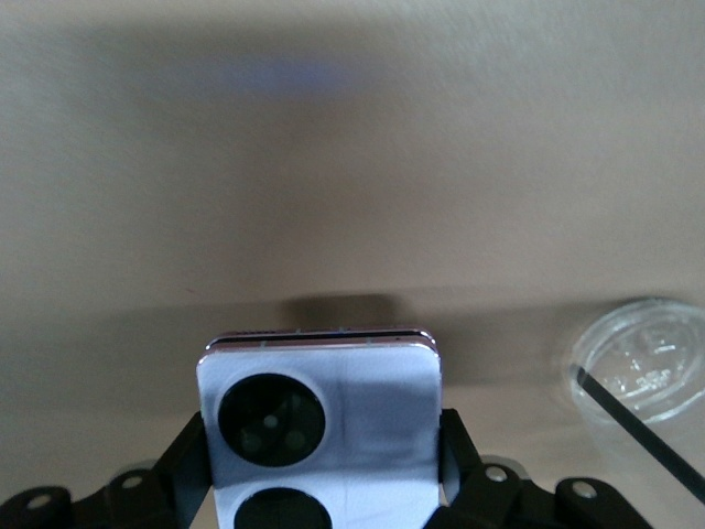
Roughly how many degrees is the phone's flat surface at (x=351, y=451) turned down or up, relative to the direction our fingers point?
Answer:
4° down
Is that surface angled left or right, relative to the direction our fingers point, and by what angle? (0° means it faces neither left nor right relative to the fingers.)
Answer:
3° right
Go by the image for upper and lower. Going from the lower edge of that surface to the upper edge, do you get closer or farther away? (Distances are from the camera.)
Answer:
closer
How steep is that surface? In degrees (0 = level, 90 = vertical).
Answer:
16°
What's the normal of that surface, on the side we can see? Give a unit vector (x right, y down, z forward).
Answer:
(0.06, 0.17, -0.98)
